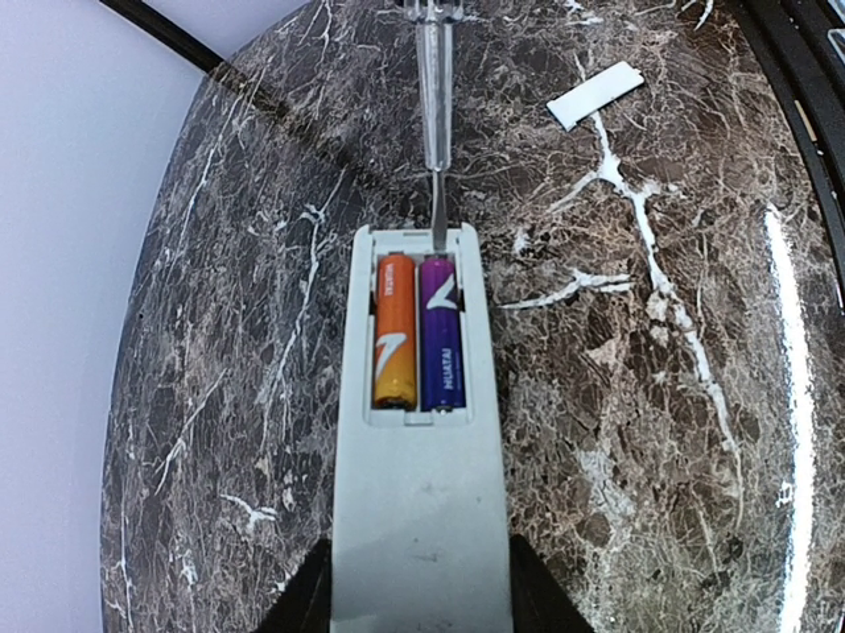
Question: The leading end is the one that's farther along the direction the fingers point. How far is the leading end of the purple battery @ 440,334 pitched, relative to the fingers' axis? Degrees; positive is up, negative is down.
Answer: 32

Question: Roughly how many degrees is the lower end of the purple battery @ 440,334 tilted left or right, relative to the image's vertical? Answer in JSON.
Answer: {"direction": "right", "degrees": 3}

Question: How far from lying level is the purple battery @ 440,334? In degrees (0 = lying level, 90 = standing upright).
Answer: 13 degrees

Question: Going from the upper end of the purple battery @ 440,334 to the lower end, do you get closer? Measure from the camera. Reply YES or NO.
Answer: YES

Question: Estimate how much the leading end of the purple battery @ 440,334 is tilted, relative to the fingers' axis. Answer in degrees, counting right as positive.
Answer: 0

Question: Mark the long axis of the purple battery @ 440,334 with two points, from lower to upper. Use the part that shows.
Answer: 443,411 and 436,257

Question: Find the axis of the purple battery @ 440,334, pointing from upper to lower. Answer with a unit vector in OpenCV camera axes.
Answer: [0.02, 0.83, -0.56]

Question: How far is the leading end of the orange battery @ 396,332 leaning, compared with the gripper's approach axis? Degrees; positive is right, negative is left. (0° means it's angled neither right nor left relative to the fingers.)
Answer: 0

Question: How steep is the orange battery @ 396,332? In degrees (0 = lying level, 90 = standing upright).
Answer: 13 degrees

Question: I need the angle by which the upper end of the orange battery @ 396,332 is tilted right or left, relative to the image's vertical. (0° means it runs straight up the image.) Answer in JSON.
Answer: {"direction": "right", "degrees": 1}

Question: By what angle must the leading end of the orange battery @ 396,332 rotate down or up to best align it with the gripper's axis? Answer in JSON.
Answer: {"turn": "down", "degrees": 32}

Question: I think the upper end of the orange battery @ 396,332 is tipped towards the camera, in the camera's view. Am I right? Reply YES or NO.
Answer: NO

